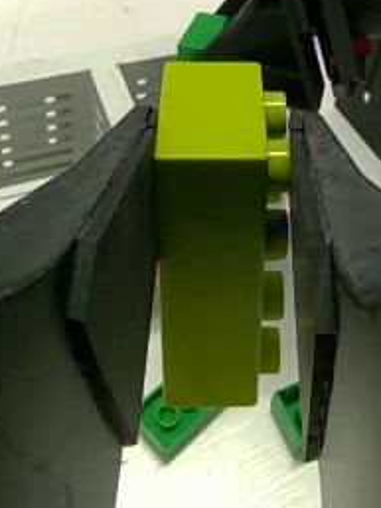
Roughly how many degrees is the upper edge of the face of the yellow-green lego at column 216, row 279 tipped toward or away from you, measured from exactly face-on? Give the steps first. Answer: Normal (right, down, forward): x=-0.02, y=0.71, z=-0.71
Result: 47 deg toward me.
